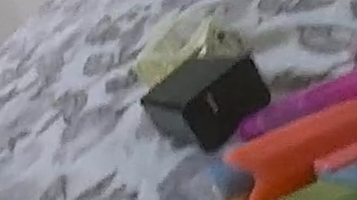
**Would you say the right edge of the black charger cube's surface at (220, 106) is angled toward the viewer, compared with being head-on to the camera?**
Nope

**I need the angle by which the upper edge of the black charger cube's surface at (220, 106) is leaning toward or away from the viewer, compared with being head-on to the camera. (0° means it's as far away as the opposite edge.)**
7° toward

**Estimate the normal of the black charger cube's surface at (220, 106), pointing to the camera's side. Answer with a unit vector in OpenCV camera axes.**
(0.46, 0.08, -0.88)

